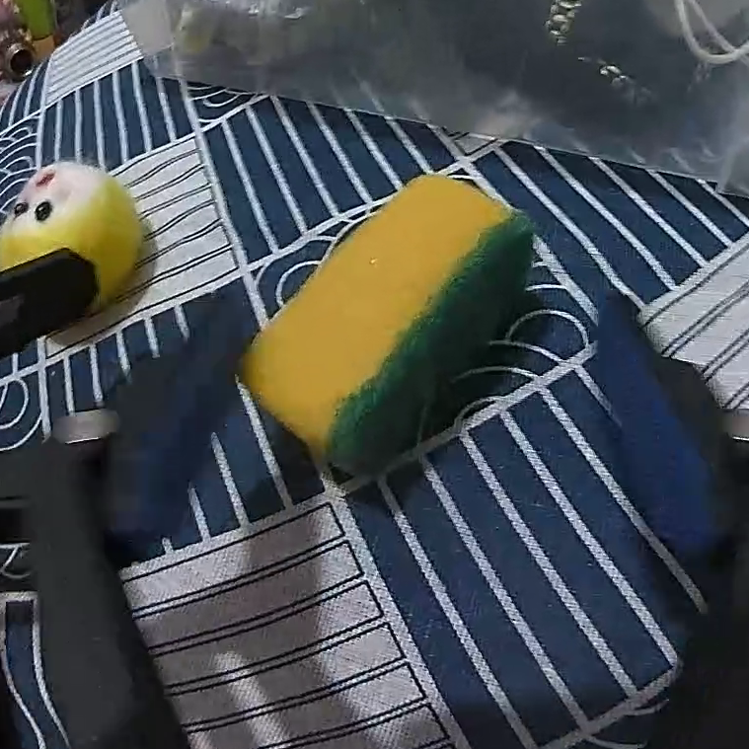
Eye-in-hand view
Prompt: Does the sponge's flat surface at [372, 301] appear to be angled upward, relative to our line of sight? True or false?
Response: True.

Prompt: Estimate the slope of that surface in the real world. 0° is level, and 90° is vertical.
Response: 7 deg.

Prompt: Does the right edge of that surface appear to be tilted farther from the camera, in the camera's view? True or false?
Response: False.

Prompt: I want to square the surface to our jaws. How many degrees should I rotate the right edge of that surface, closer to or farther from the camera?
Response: Turn it farther from the camera by 8 deg.

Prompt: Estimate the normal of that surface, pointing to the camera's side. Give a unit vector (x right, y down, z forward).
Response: [-0.19, -0.32, -0.93]

